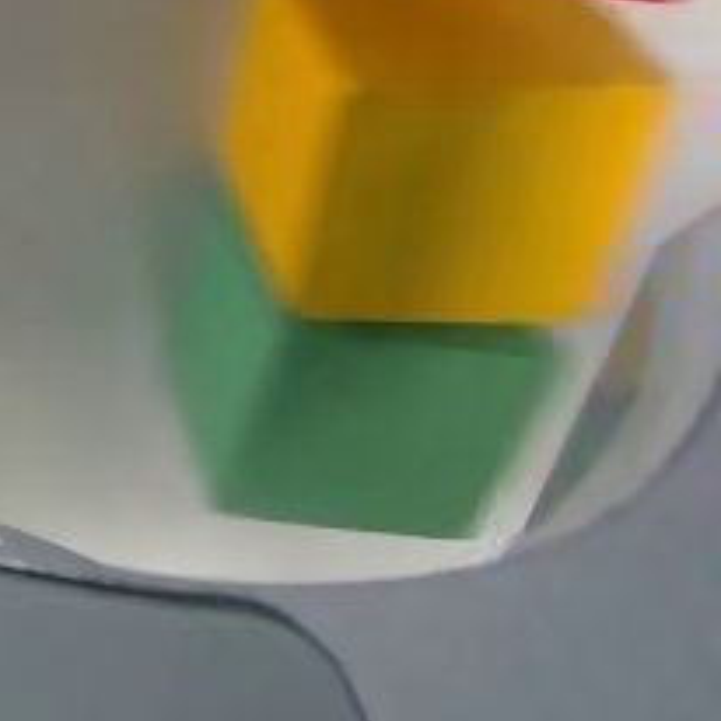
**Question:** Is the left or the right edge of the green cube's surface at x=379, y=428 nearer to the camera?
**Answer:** The left edge

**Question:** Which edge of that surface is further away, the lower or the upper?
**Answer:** The lower edge

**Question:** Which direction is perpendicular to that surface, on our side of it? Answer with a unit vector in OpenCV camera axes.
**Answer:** (0.23, 0.69, -0.68)

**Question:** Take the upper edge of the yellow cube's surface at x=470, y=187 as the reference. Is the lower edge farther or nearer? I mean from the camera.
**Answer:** Farther

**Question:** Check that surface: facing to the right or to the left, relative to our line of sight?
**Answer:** To the right

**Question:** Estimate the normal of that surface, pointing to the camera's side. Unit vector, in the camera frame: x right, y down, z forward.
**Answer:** (0.27, 0.66, -0.70)

